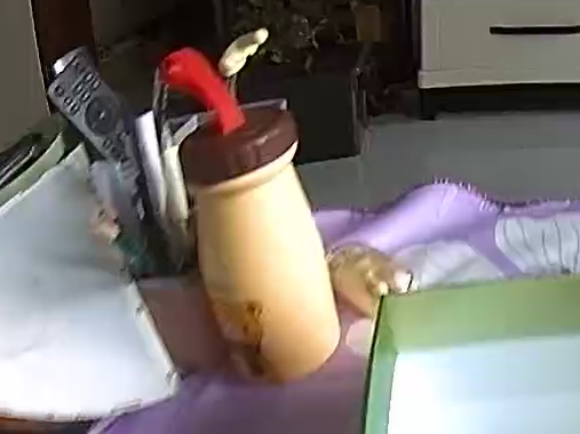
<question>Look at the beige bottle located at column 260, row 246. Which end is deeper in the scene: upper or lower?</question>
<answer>lower</answer>
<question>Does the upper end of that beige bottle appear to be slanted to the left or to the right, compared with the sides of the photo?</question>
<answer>left</answer>
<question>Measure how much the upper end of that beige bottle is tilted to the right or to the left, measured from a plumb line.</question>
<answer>right by 1°</answer>
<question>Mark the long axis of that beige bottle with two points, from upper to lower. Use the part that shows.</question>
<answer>column 234, row 111 and column 296, row 378</answer>
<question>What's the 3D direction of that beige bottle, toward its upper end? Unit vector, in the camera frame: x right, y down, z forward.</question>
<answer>[-0.23, -0.91, -0.35]</answer>
